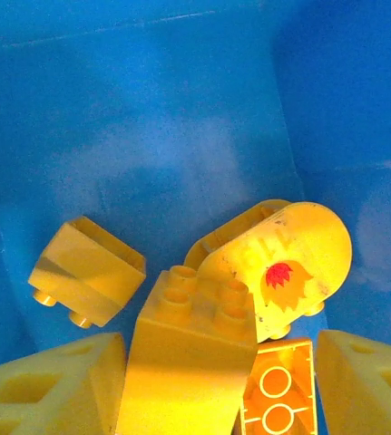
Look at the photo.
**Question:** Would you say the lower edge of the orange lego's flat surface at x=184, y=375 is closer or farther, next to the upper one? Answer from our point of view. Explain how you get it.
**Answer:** Normal (right, down, forward): [-0.02, 0.20, -0.98]
Result: Farther

